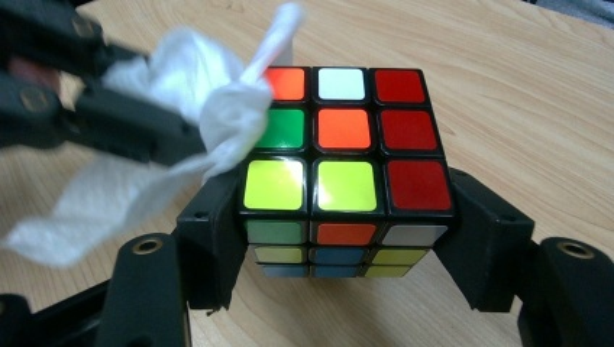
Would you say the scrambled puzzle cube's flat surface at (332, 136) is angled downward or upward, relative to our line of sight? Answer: upward
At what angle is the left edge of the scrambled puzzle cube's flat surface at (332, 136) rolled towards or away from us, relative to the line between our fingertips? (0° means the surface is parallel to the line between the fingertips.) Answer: away from us by 1°
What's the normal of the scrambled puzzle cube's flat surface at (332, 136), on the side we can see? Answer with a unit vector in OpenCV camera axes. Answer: (-0.01, -0.52, -0.86)
